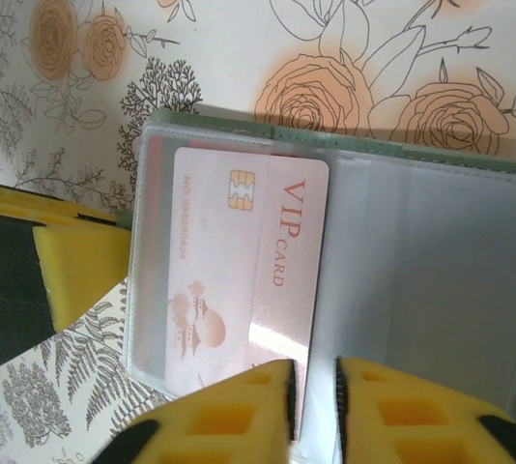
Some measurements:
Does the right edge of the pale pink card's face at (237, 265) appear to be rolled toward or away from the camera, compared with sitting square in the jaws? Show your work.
Normal (right, down, forward): x=-0.56, y=0.11, z=-0.82
Line between the fingertips: x=0.99, y=-0.02, z=-0.14
Result: Toward.
